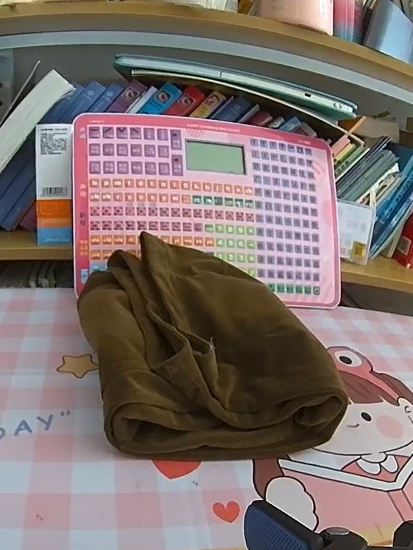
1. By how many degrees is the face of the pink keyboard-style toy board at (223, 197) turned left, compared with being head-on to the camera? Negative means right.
-20
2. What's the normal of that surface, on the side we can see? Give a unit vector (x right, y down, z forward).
[0.30, -0.07, -0.95]
